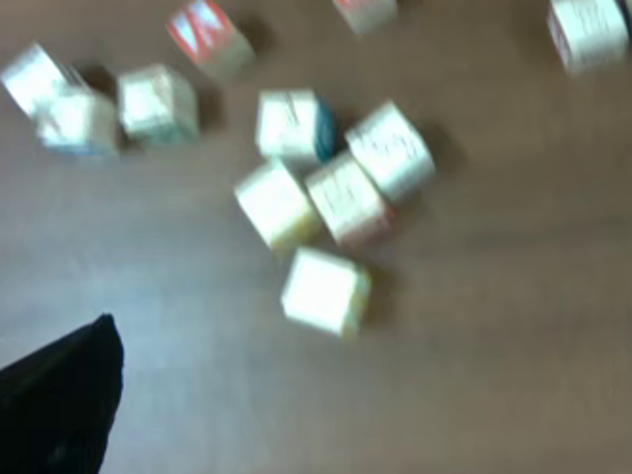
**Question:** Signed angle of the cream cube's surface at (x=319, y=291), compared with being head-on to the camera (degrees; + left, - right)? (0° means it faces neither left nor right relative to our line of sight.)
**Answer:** 17

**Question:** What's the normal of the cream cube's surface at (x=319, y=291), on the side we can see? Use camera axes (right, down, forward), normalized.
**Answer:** x=-0.31, y=-0.12, z=-0.94

